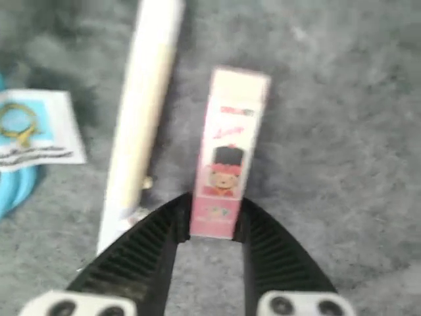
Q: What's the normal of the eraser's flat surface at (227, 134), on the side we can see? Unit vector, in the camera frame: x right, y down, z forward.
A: x=-0.03, y=0.42, z=-0.91
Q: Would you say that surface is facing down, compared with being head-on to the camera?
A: Yes.
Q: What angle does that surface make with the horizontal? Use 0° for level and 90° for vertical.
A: 0 deg.
